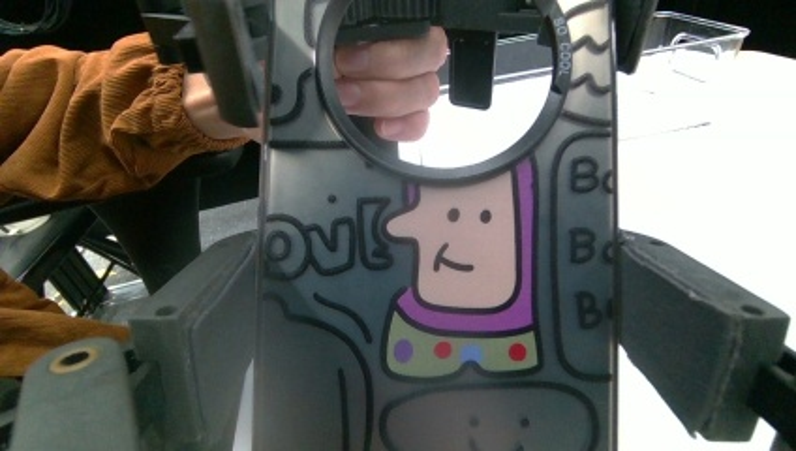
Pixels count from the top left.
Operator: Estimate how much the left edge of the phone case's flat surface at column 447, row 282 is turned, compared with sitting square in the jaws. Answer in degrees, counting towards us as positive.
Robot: -1
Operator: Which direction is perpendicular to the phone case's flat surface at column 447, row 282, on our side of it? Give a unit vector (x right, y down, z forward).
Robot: x=-0.01, y=-0.01, z=-1.00
